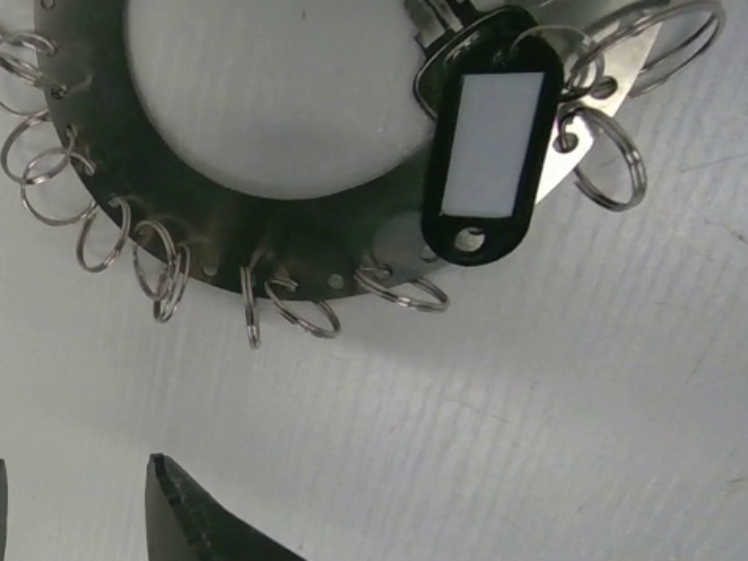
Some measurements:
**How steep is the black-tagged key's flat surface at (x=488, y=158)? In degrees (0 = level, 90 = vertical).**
4°.

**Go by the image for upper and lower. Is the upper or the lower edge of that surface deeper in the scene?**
The lower edge.

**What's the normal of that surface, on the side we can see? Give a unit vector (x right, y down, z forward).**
(-0.14, 0.29, -0.95)

